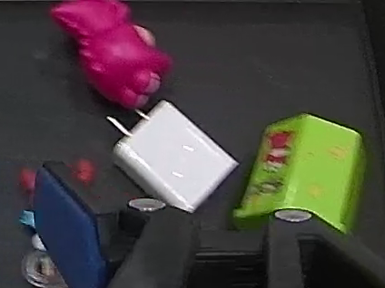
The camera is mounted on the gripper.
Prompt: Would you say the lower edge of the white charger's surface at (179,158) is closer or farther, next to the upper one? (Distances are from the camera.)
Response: Closer.

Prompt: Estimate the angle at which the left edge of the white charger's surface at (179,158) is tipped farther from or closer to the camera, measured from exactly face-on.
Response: Closer by 8°.

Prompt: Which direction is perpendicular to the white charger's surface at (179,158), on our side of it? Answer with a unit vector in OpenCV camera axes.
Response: [0.14, -0.36, -0.92]

